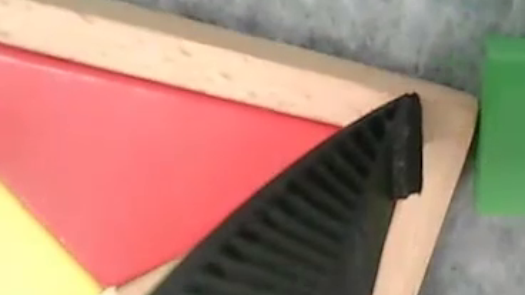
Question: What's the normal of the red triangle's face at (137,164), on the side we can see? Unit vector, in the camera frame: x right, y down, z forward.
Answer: (-0.26, 0.51, -0.82)

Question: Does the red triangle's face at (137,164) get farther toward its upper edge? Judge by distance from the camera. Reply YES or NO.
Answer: NO

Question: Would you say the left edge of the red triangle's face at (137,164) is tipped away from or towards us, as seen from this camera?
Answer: away from us

